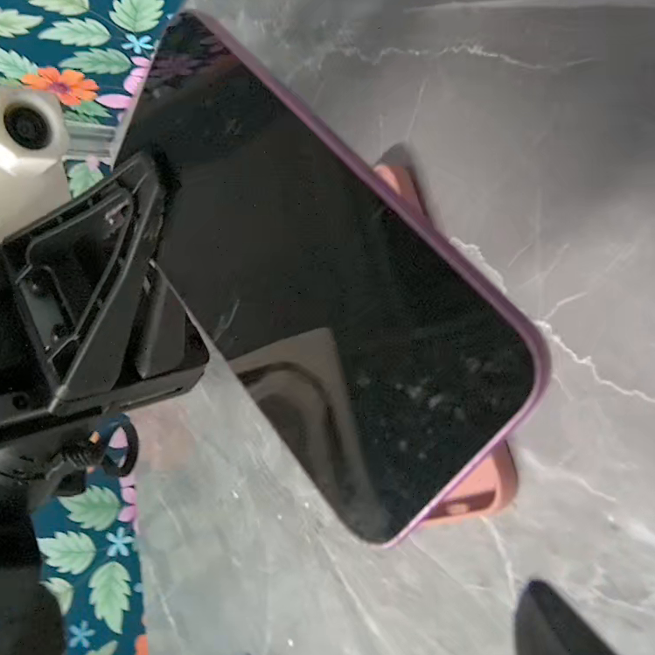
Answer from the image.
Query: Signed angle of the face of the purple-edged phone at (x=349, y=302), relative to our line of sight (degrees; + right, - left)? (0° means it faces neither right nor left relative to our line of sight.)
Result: -31
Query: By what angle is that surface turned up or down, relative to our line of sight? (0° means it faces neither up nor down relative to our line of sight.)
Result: Down by 4 degrees.
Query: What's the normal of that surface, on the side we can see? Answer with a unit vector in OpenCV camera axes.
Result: x=-0.54, y=0.10, z=-0.83
